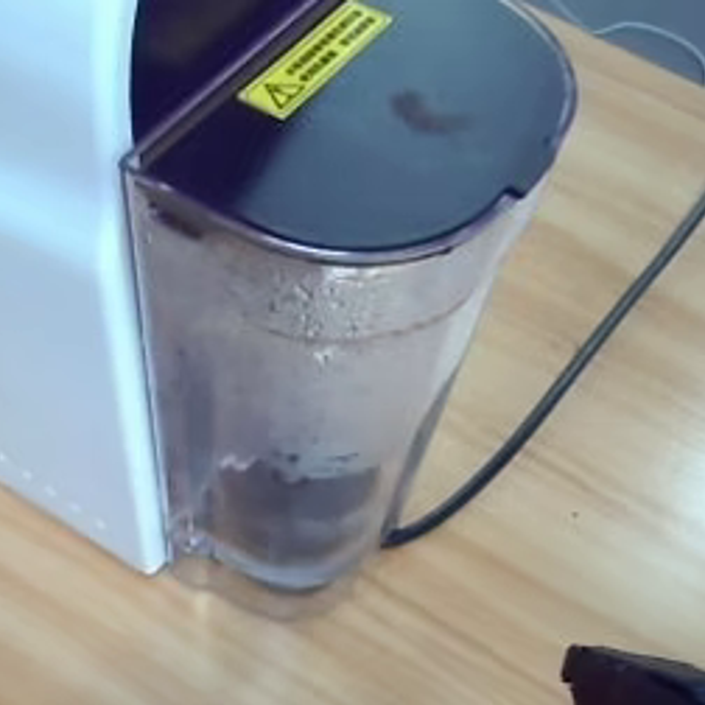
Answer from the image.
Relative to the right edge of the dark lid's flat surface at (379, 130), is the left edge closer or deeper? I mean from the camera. closer
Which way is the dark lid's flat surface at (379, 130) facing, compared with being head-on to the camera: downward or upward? up
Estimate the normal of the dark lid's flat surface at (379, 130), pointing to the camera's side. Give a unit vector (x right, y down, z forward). [0.14, -0.69, -0.71]
